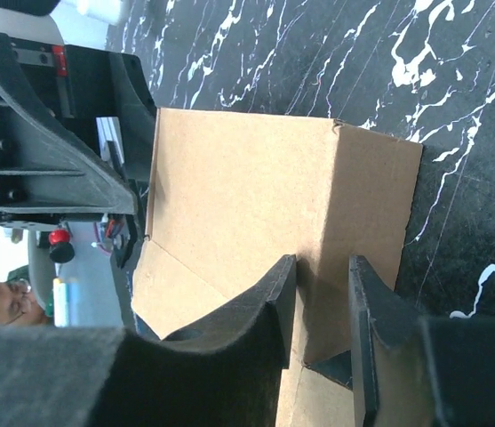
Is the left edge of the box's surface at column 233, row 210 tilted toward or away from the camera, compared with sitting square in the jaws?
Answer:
away from the camera
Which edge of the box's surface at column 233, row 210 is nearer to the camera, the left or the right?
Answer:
the right edge
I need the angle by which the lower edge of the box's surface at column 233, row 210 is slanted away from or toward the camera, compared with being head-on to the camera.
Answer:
4 degrees toward the camera
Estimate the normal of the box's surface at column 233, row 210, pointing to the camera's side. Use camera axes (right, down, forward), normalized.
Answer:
(-0.85, -0.03, -0.53)
